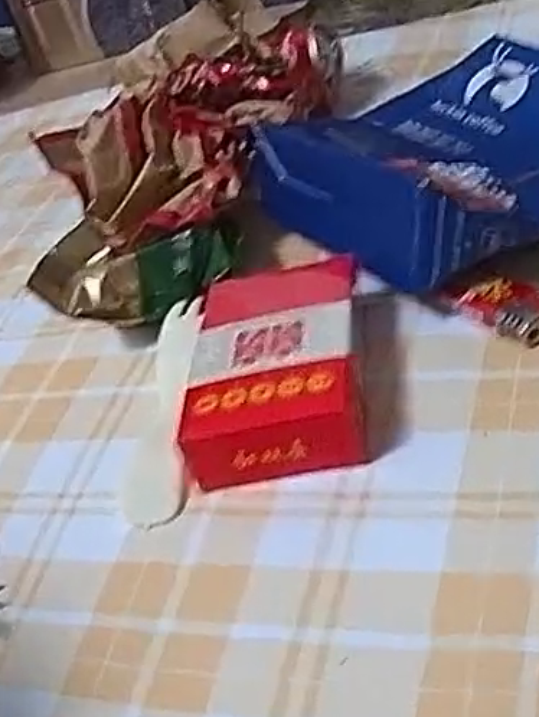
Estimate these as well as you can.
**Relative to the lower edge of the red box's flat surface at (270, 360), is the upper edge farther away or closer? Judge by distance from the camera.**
Farther away.

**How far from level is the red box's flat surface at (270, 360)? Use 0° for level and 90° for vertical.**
1°.

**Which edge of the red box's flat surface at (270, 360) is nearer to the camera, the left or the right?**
Right.

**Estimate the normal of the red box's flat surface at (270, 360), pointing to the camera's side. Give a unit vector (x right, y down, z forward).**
x=-0.30, y=-0.76, z=-0.58

